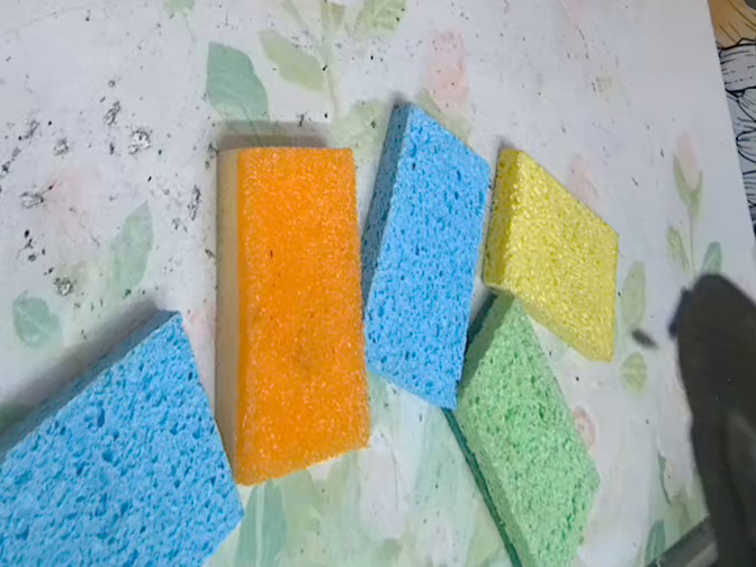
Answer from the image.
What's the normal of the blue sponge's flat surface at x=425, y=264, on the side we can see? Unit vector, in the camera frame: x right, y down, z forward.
(0.72, 0.05, -0.69)

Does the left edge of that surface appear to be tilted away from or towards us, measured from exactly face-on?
Towards

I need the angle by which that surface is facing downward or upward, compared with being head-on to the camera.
2° down

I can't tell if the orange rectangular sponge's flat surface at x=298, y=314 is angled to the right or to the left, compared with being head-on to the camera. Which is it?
Right

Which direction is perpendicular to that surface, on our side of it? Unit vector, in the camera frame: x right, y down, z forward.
(0.73, 0.04, -0.69)

